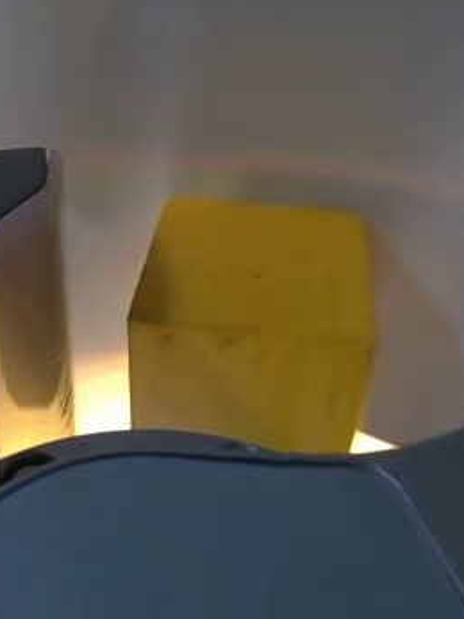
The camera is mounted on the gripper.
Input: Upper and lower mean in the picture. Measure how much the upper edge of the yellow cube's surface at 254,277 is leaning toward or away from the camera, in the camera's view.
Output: Away by 51°
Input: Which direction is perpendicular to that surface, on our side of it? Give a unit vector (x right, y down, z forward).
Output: x=0.10, y=-0.75, z=-0.66
